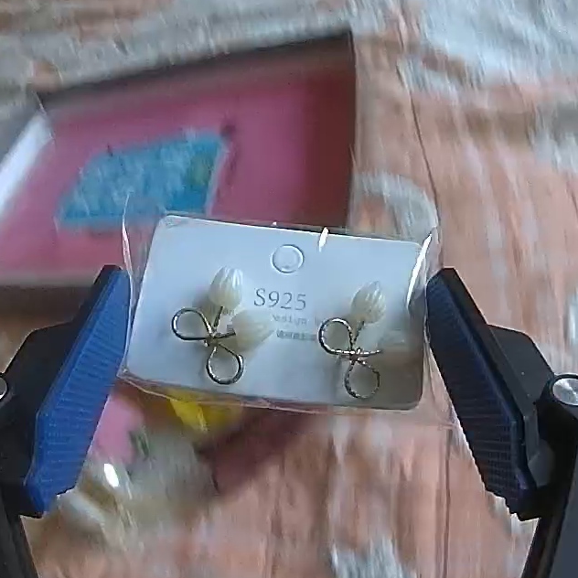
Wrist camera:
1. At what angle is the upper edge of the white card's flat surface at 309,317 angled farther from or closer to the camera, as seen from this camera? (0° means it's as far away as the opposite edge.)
6 degrees farther from the camera
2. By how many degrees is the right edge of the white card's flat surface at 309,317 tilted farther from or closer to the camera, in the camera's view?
3 degrees closer to the camera
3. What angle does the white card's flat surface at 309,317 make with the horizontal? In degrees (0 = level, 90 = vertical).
27 degrees
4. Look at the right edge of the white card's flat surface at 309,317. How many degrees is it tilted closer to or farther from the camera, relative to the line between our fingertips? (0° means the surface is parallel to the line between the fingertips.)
6 degrees closer to the camera
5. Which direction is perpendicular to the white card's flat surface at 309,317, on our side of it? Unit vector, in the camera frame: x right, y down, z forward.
[-0.08, -0.15, -0.98]
